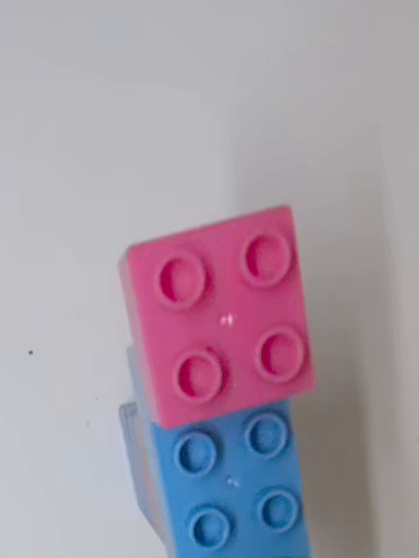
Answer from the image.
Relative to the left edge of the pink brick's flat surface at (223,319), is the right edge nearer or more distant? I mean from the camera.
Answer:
more distant
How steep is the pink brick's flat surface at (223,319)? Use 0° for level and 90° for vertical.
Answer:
3 deg
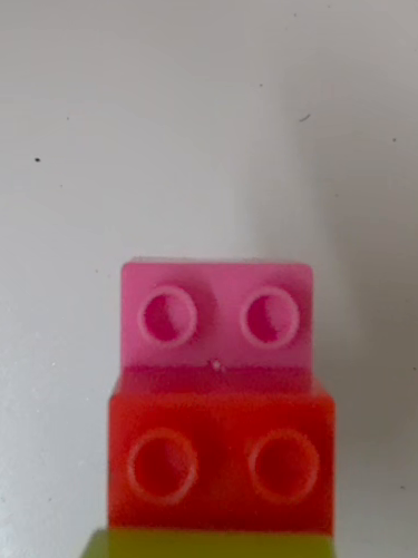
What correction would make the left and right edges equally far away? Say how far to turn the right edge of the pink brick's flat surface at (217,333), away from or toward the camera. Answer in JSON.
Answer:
{"turn": "toward", "degrees": 1}
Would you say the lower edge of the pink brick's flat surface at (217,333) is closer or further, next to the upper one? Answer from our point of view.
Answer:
further
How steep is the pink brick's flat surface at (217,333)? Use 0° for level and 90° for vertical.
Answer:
2 deg
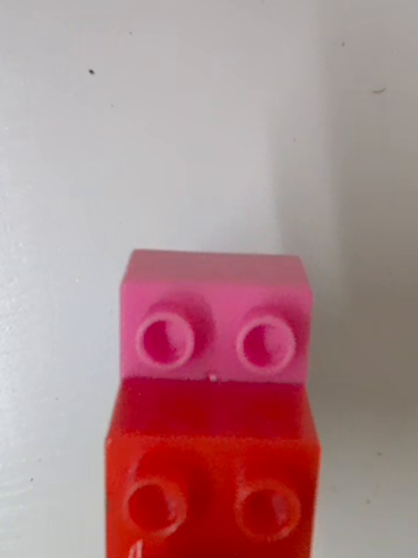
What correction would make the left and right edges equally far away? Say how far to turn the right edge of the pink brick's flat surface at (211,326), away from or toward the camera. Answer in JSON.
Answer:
{"turn": "away", "degrees": 1}
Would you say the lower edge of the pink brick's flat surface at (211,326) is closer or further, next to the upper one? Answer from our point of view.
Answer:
further
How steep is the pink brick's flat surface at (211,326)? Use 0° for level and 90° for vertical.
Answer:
8 deg
